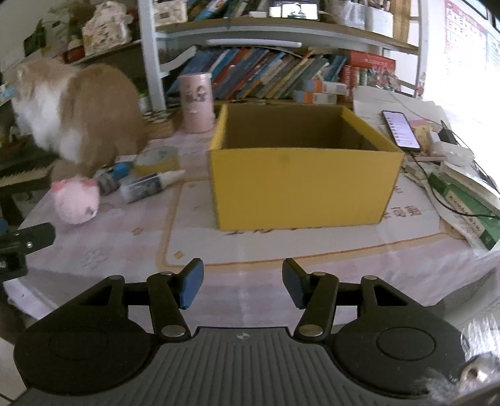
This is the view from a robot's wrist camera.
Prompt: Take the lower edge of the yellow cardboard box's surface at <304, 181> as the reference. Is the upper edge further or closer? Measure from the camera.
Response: closer

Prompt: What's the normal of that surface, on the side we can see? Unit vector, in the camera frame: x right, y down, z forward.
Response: [0.03, 0.62, -0.78]

